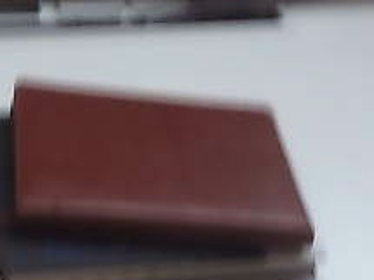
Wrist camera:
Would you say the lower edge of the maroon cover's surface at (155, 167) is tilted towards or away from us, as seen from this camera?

towards us

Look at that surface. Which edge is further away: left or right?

the right edge

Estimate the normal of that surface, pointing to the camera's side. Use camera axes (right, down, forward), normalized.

(0.27, -0.75, -0.60)

